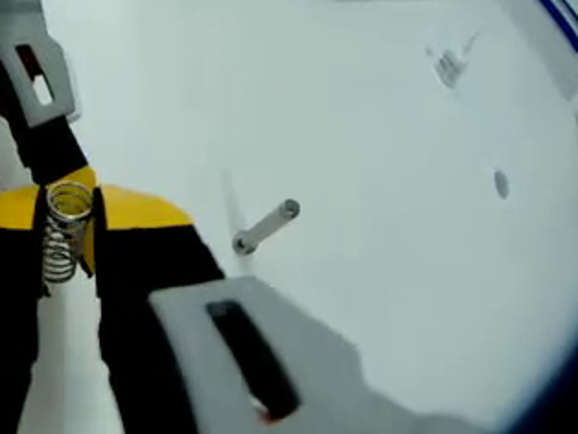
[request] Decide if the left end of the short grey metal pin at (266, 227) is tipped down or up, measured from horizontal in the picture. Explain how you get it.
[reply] Ends: left (234, 249); right (297, 203)
Result: down
